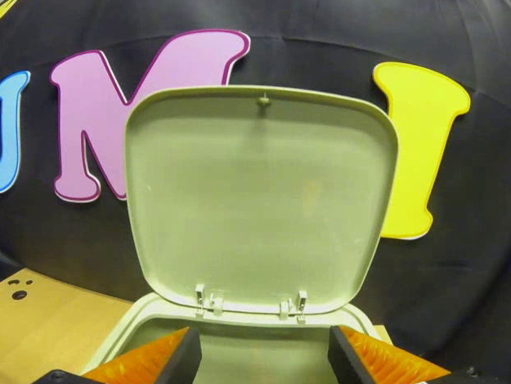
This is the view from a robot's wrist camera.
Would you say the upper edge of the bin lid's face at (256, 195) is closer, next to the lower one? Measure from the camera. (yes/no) yes
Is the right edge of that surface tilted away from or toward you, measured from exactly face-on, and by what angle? toward by 3 deg
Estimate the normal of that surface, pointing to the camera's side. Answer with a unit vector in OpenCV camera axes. [-0.05, 0.25, -0.97]
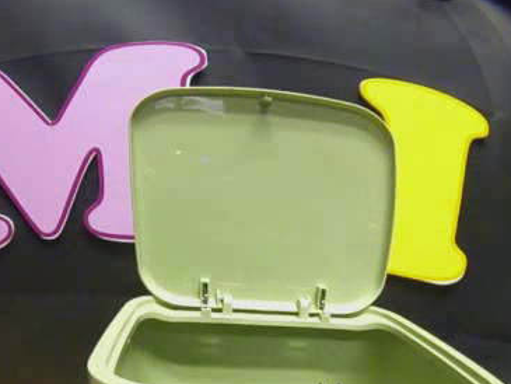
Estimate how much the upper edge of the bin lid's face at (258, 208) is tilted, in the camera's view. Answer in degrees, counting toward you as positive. -1
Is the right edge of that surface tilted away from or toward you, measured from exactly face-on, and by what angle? away by 7 deg
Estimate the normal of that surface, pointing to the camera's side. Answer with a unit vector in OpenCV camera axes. [0.12, -0.06, -0.99]
